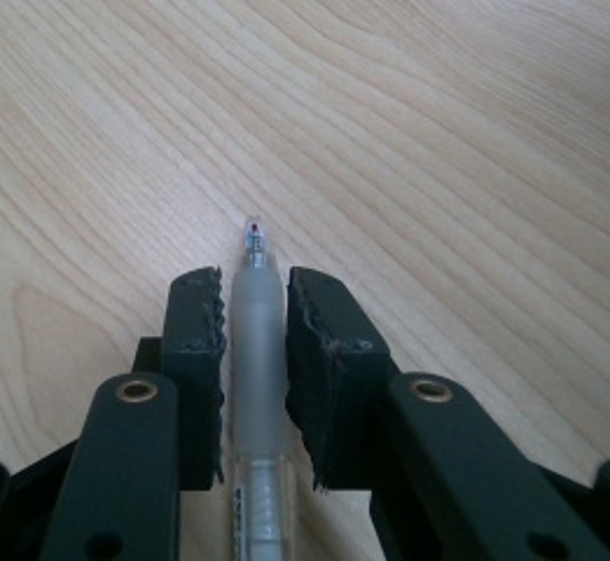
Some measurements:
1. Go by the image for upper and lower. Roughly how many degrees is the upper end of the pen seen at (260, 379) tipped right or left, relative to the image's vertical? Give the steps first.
Ends: upper (253, 218); lower (266, 560)
Result: Left by 2 deg.
